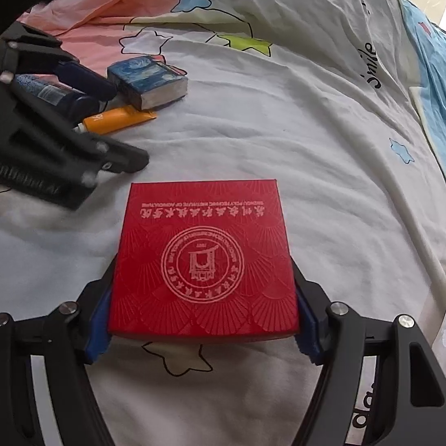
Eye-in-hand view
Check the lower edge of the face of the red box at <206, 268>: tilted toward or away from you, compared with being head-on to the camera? toward me
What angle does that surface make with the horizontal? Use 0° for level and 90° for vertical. 7°
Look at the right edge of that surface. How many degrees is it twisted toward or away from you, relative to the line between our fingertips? toward me by 3°
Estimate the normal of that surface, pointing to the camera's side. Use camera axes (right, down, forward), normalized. (0.01, -0.49, -0.87)
